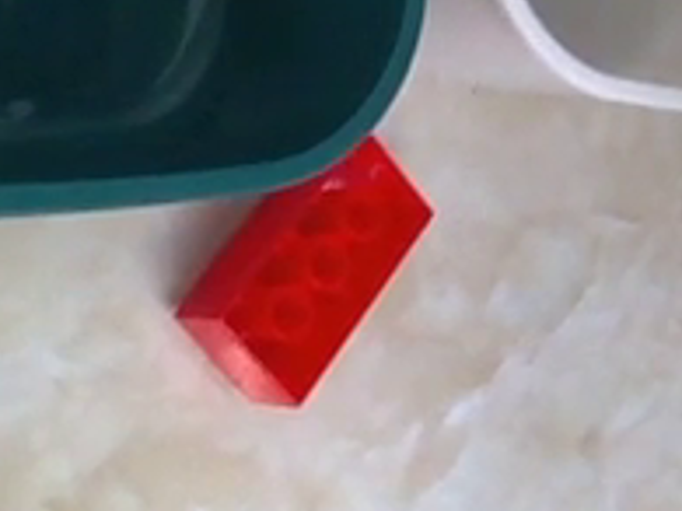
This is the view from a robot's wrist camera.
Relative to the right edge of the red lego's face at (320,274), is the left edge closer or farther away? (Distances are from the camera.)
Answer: closer
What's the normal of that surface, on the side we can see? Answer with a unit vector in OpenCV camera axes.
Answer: x=0.57, y=-0.04, z=-0.82
